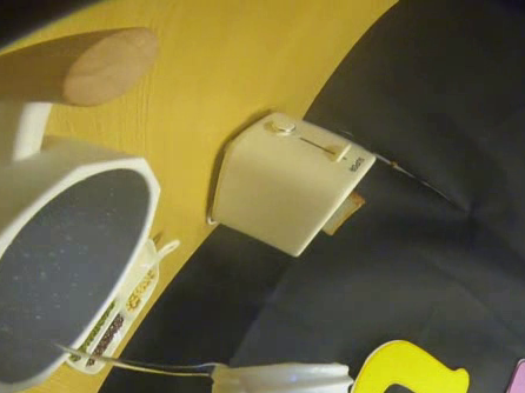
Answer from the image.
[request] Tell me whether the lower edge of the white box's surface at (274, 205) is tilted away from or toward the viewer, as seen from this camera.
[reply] Away.
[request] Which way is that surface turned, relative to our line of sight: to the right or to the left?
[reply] Left.
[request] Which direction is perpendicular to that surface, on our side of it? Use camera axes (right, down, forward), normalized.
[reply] x=-0.46, y=0.66, z=-0.59
